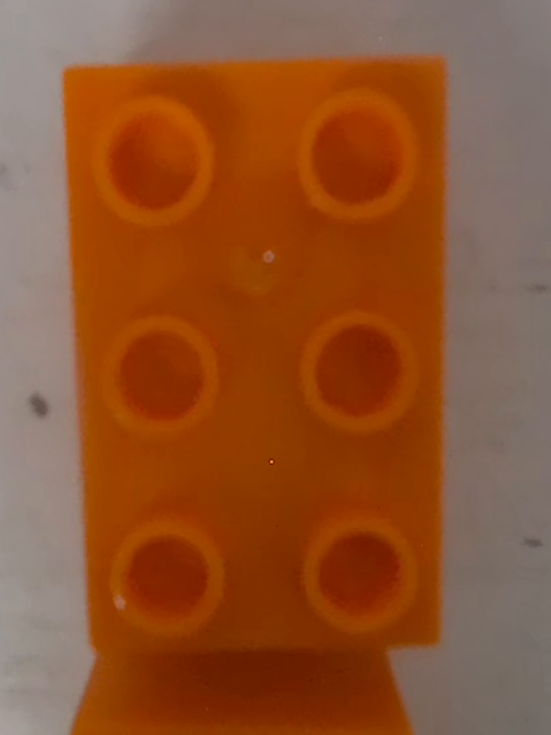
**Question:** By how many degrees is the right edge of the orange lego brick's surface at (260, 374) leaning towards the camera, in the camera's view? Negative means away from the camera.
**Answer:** -3

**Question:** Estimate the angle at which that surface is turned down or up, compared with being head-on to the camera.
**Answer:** down by 9 degrees

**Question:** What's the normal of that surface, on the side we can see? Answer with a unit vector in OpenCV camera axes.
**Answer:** (0.06, 0.15, -0.99)

